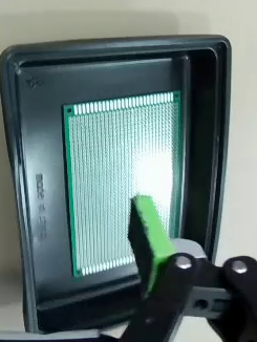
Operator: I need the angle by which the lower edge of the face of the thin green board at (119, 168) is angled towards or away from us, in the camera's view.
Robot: 22° away
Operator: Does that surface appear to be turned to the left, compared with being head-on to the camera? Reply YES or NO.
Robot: NO
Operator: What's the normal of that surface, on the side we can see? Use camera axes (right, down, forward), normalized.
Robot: [0.45, 0.34, -0.82]
